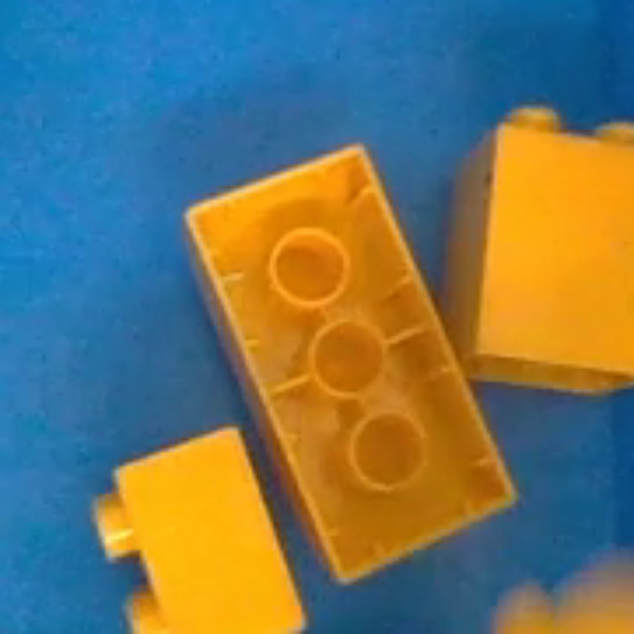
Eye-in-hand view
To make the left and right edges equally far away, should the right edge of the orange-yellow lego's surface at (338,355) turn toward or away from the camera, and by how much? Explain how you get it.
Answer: Normal (right, down, forward): (0.04, -0.06, -1.00)
Result: Turn it 3 degrees toward the camera
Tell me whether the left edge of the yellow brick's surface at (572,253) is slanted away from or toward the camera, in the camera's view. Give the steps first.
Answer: Normal (right, down, forward): (0.14, -0.14, -0.98)
Result: Toward
